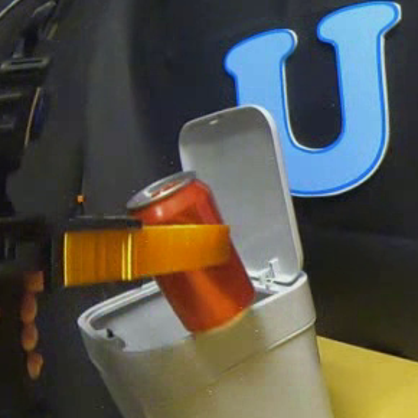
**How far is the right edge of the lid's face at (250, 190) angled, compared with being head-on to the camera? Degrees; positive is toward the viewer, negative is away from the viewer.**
56

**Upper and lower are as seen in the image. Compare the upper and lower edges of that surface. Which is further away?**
Lower

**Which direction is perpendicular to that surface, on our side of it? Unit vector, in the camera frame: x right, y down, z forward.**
(-0.84, 0.30, -0.45)

